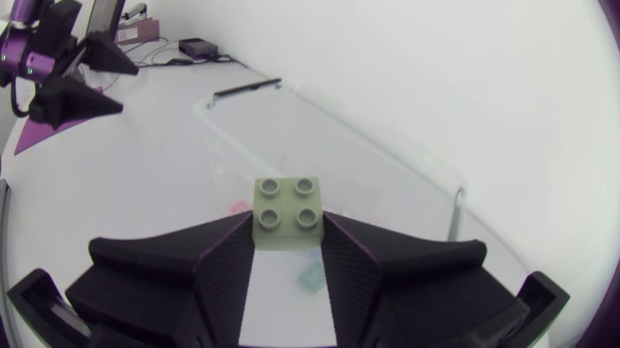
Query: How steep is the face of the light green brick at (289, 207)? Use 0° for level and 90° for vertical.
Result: 22 deg
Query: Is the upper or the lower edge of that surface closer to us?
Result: lower
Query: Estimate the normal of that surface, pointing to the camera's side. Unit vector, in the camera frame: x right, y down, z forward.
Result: x=0.04, y=-0.47, z=-0.88
